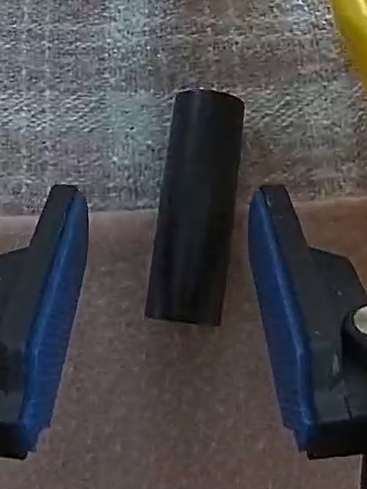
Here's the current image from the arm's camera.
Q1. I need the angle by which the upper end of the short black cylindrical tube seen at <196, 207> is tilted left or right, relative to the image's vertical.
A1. right by 6°

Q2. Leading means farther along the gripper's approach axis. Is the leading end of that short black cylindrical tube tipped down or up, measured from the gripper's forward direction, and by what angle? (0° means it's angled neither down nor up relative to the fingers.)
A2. up by 59°

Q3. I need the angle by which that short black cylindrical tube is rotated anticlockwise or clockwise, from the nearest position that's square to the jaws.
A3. clockwise by 7°

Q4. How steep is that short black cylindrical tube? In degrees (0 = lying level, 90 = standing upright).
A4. 3°

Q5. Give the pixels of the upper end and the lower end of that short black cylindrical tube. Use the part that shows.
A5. <208, 88> and <184, 324>

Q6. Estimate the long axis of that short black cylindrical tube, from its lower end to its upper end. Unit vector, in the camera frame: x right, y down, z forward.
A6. x=0.10, y=-0.99, z=-0.03

